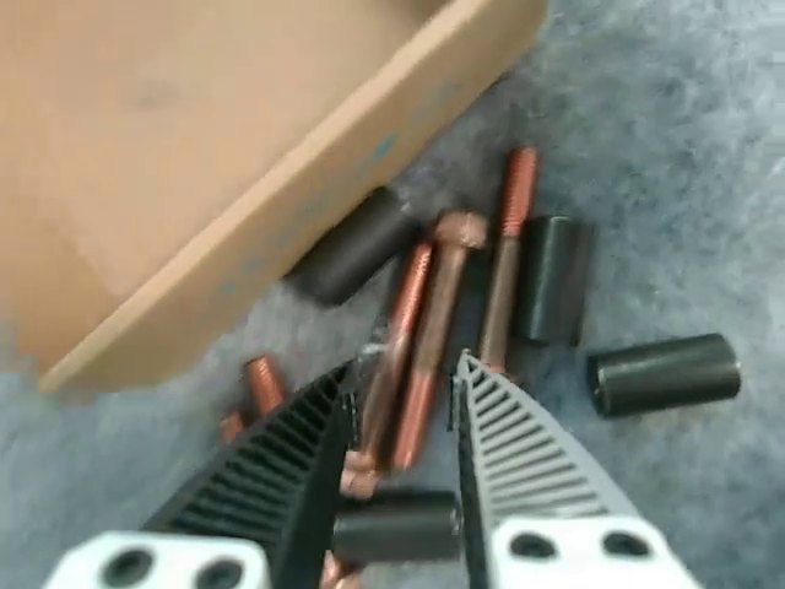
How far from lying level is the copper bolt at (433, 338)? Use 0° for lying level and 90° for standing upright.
0 degrees.
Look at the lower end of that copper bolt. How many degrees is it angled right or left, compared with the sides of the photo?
Left by 13 degrees.
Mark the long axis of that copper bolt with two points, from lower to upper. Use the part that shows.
(402, 470) and (463, 211)
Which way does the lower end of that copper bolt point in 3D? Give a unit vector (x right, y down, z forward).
[-0.23, 0.97, -0.05]
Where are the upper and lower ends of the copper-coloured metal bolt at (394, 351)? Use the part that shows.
(424, 242) and (363, 466)
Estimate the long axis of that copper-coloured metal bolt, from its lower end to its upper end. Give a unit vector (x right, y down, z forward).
[0.27, -0.96, 0.09]
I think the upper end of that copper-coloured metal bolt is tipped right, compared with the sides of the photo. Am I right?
Yes.
